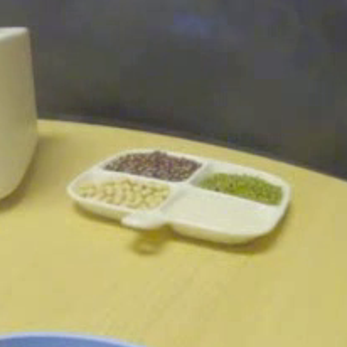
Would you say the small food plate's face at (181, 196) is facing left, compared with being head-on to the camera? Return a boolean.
False

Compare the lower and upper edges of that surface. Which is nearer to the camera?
Lower

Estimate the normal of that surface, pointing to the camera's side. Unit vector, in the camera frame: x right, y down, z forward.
x=0.12, y=-0.91, z=-0.39

